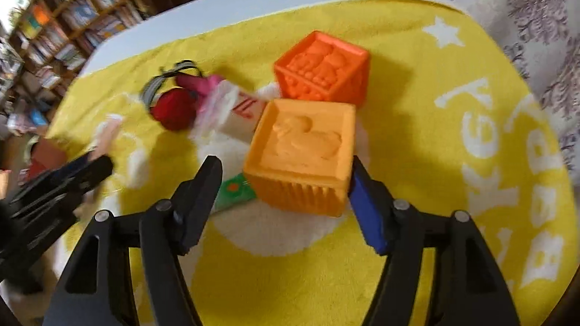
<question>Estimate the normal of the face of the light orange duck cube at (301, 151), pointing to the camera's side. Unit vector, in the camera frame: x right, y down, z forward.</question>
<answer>[-0.22, -0.42, -0.88]</answer>
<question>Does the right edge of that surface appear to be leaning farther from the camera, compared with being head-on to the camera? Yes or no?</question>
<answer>no</answer>
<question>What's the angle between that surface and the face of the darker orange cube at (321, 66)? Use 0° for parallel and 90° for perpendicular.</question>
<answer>2°</answer>
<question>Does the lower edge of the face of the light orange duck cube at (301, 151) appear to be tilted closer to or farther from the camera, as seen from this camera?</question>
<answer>closer to the camera</answer>
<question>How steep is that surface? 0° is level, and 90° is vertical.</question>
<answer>4°</answer>
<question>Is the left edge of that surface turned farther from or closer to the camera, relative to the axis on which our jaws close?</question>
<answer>farther from the camera</answer>
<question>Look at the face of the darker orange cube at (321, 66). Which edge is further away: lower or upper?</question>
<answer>the upper edge</answer>
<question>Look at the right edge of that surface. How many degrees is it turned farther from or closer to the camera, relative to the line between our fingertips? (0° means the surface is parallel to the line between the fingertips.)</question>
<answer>closer to the camera by 14°</answer>
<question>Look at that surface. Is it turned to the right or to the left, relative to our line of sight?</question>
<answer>to the left</answer>
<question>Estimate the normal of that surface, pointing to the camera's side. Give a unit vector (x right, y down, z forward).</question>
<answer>[-0.20, -0.39, -0.90]</answer>
